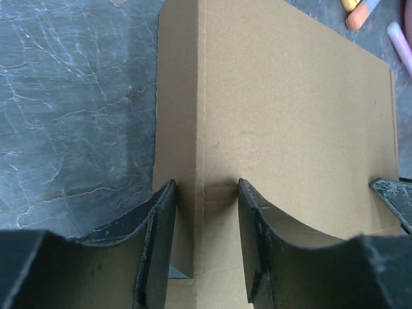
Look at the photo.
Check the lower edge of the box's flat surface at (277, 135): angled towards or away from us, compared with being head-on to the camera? Towards
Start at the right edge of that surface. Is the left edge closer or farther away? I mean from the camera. Closer
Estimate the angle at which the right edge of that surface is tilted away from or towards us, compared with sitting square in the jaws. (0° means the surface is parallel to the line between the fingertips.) 34 deg away
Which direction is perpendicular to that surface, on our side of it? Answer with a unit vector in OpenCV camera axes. (0.54, -0.09, -0.84)
